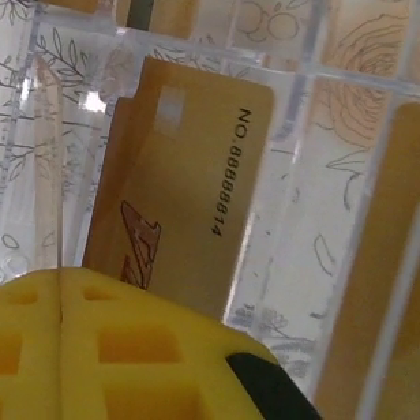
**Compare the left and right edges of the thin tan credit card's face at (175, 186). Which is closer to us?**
The right edge.

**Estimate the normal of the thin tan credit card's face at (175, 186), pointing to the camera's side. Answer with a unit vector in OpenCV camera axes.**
(-0.71, 0.02, -0.70)

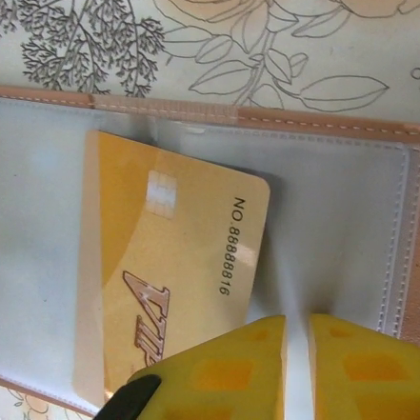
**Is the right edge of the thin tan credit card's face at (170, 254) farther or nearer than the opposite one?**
Nearer.

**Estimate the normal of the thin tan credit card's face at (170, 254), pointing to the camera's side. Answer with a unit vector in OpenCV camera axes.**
(-0.48, 0.18, -0.86)

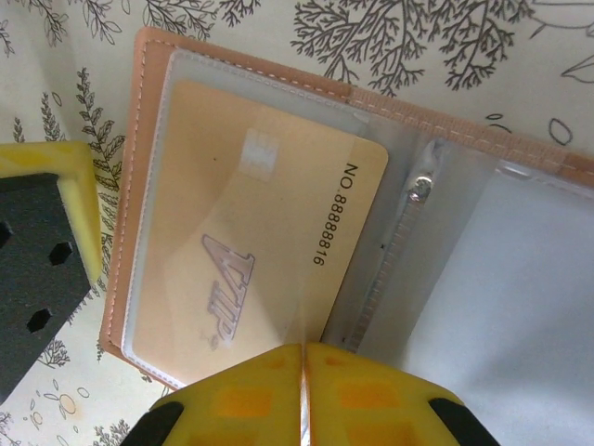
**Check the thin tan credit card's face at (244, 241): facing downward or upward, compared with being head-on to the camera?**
Downward.

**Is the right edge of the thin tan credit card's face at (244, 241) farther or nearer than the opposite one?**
Nearer.

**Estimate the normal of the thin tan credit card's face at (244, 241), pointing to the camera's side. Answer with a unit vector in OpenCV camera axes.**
(-0.35, 0.21, -0.91)

